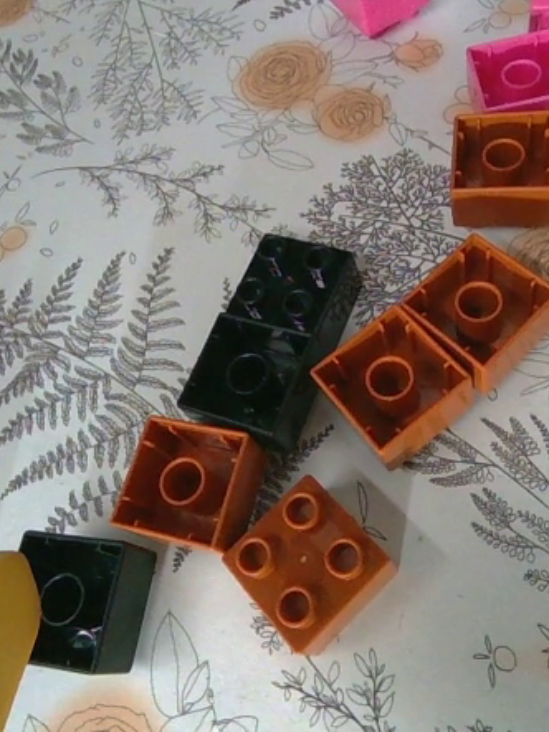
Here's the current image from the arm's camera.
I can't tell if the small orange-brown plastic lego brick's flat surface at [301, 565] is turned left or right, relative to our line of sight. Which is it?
Left.
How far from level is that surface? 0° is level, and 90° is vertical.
1 degree.
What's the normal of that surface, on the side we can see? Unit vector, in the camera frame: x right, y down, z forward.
x=-0.27, y=-0.40, z=-0.87
